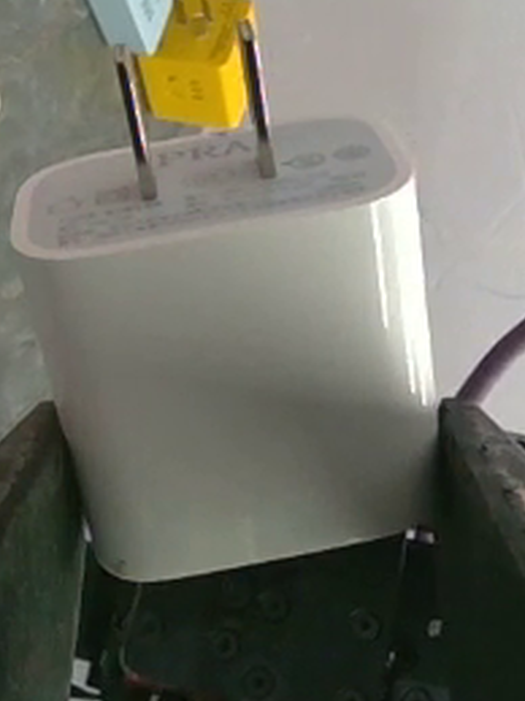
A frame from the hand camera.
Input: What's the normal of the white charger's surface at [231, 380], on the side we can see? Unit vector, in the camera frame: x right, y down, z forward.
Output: x=0.15, y=0.50, z=-0.85
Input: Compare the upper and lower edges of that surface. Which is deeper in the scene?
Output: the lower edge
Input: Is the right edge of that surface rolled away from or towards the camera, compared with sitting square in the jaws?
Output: away from the camera
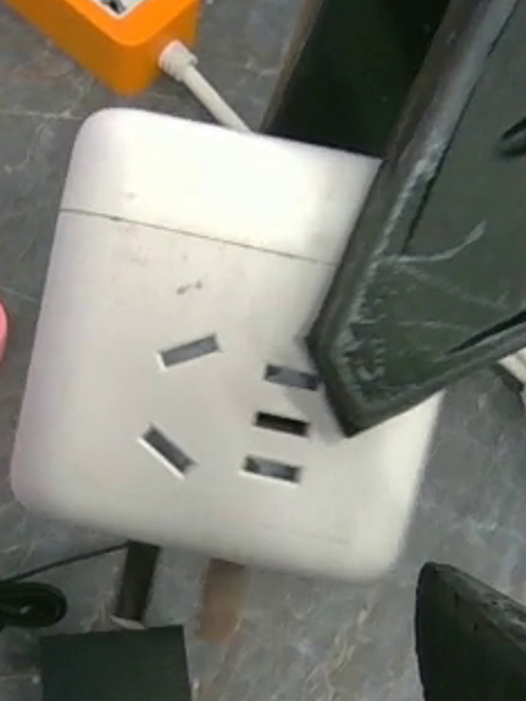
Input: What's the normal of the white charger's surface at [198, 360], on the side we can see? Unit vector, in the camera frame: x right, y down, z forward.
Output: x=0.04, y=0.02, z=-1.00
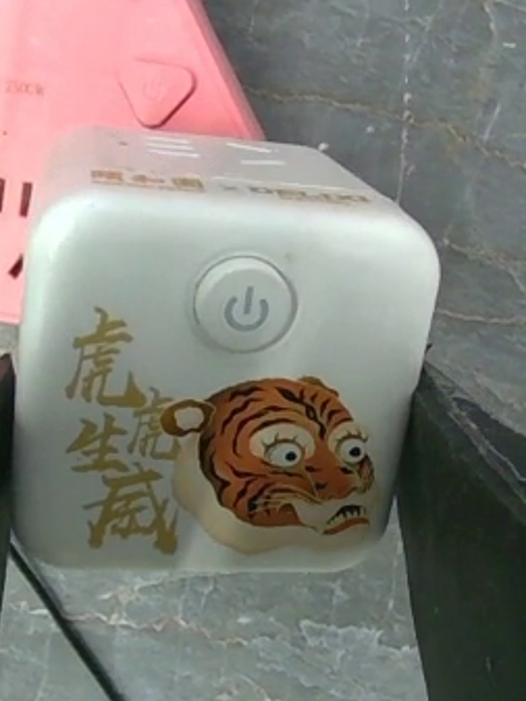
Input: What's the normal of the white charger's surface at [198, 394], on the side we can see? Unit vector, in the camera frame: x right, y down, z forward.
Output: x=0.14, y=0.26, z=-0.95
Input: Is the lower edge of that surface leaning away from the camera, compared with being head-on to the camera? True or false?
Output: true
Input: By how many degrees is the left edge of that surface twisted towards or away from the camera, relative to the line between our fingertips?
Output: 5° towards the camera
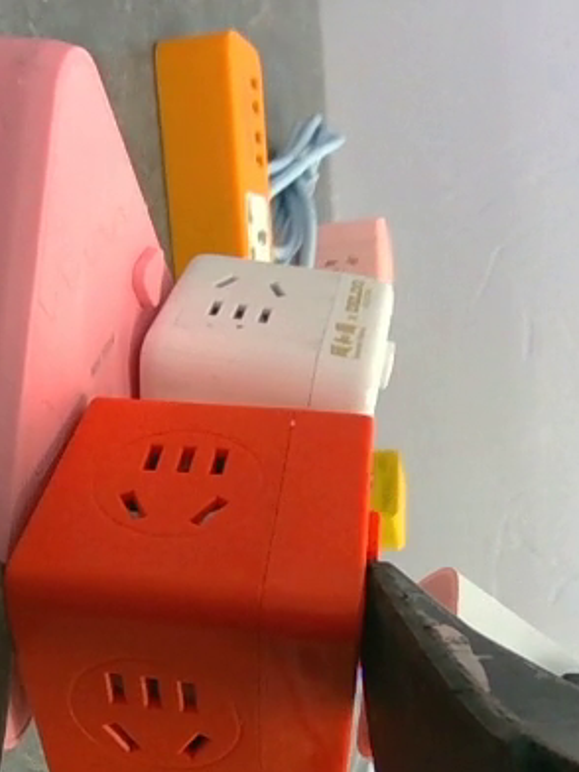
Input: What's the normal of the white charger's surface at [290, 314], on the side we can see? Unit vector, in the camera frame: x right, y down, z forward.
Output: x=0.11, y=-0.77, z=-0.63
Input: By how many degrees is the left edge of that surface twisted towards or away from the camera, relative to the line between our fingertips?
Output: 2° towards the camera
